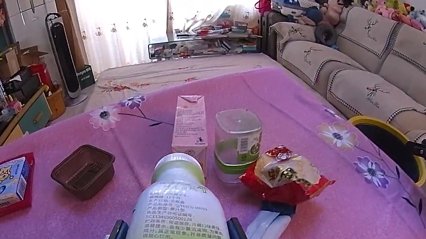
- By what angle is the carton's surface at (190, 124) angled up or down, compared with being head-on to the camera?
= Up by 58°.
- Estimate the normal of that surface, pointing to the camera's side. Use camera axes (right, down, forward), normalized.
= (0.04, -0.86, -0.51)
